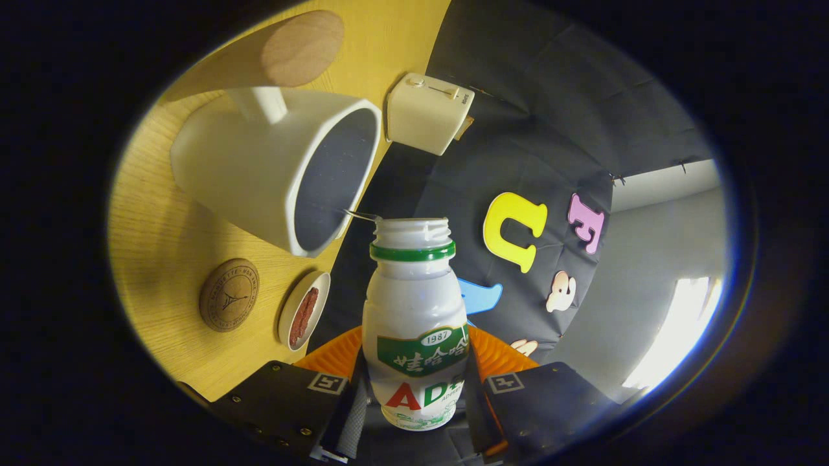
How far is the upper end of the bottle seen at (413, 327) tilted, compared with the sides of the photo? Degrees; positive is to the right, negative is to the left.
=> -2
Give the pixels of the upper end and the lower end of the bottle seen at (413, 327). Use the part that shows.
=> (411, 218) and (417, 430)
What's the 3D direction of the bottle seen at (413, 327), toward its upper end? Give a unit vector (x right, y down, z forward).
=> (-0.01, -1.00, 0.09)
